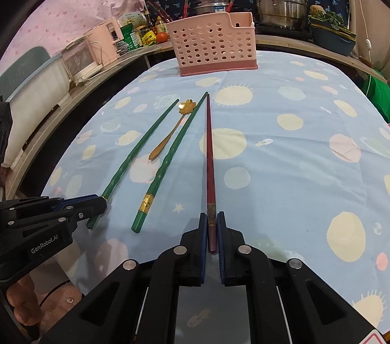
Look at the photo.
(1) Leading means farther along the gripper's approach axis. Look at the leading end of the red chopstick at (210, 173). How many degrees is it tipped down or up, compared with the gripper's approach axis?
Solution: up by 38 deg
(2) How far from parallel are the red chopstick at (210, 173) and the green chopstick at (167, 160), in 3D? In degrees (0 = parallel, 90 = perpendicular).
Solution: 18 deg
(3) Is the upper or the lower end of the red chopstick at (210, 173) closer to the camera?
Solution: lower
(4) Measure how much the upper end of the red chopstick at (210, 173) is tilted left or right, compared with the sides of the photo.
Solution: left by 2 deg
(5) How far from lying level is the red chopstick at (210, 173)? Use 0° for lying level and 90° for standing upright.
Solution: 3 deg
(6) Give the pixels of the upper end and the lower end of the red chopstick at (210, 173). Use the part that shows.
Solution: (207, 93) and (213, 254)
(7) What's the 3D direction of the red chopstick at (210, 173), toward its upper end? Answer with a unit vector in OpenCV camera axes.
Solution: [0.03, -0.77, 0.64]
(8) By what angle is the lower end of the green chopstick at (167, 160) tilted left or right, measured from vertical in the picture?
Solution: left by 27 deg
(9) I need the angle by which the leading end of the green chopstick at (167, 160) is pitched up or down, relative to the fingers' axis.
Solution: up by 43 deg
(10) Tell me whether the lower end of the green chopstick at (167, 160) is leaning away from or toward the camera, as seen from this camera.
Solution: toward
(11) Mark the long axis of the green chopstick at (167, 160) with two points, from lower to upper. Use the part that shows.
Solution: (134, 232) and (207, 92)
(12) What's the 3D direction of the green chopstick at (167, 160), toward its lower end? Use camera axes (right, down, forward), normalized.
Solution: [-0.31, 0.80, -0.51]
